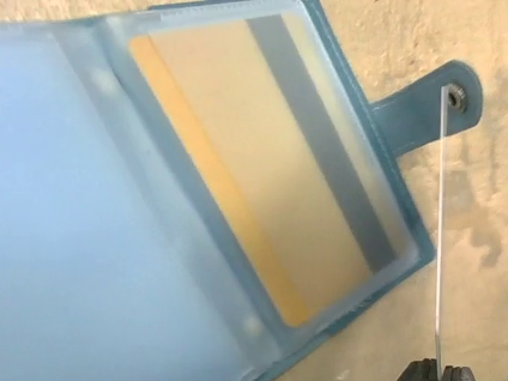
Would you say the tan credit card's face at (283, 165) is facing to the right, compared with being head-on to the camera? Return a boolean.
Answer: True
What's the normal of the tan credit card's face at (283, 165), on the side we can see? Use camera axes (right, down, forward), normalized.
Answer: (0.44, -0.23, -0.87)
